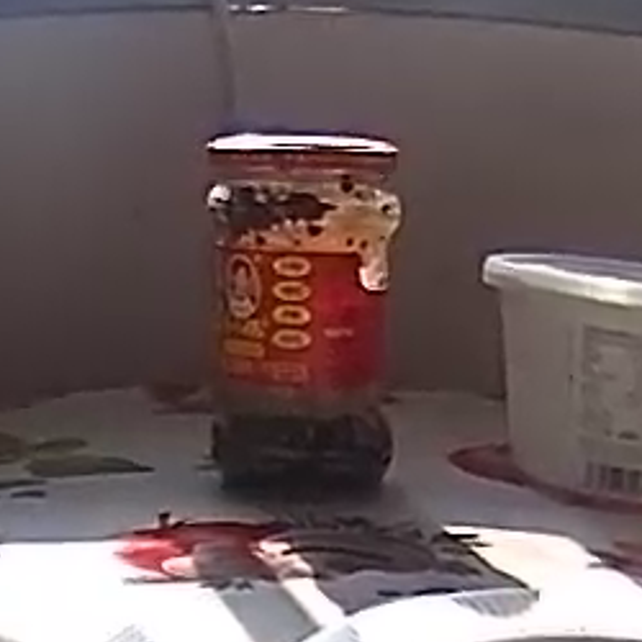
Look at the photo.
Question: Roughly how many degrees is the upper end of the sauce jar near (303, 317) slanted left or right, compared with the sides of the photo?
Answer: 1° right

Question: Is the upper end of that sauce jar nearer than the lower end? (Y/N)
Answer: Y

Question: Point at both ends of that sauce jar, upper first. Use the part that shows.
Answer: (304, 132) and (300, 504)

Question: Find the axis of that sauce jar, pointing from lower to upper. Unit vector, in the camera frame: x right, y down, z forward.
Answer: [0.03, -0.99, -0.15]

